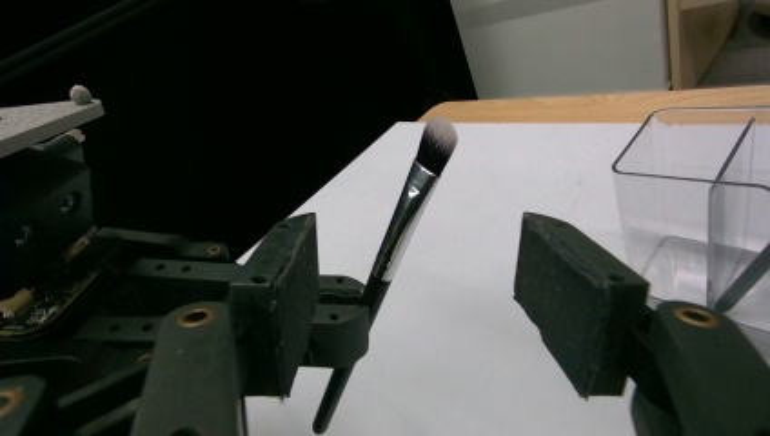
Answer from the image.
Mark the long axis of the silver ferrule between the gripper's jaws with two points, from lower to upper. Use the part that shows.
(x=379, y=278) and (x=427, y=167)
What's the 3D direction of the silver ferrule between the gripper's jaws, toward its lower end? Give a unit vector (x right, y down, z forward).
[-0.32, 0.80, 0.50]
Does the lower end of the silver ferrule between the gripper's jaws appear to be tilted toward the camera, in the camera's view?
no
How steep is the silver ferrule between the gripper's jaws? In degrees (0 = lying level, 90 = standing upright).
46 degrees
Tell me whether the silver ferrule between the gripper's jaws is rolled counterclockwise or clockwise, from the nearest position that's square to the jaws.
clockwise
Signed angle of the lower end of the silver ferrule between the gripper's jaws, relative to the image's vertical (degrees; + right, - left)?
-23
